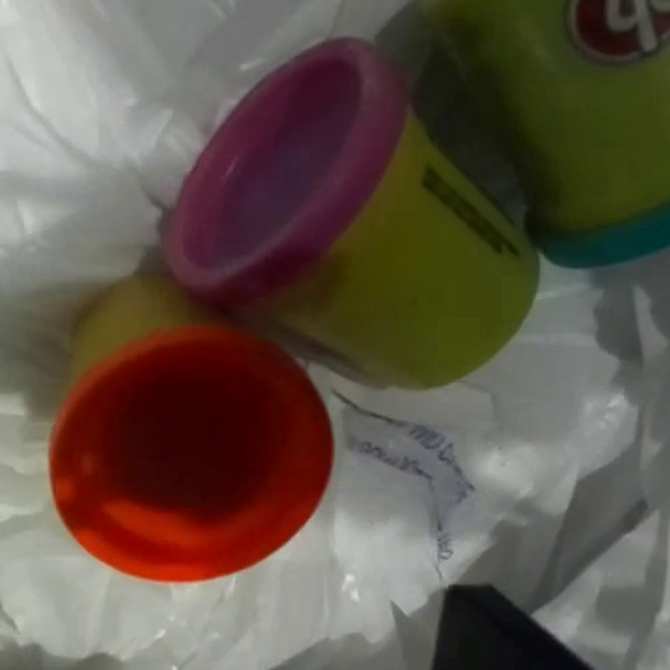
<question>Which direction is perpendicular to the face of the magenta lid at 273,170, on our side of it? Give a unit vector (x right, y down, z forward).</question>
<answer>x=-0.59, y=-0.45, z=-0.67</answer>
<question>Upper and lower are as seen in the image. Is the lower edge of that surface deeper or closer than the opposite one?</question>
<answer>closer</answer>
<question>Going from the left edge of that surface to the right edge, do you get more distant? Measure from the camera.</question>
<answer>no</answer>
